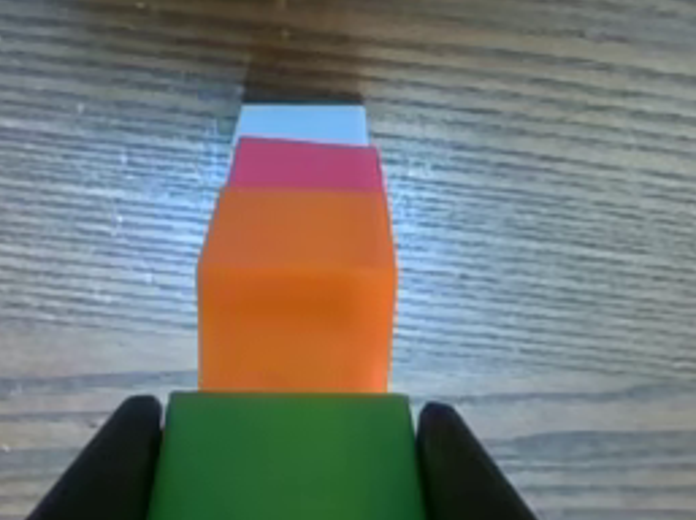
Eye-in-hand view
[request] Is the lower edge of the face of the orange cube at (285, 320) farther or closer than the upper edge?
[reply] Farther
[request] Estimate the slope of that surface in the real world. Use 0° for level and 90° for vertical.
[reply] 4°
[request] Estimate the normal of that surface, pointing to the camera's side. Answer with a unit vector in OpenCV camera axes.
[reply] [0.02, 0.40, -0.92]
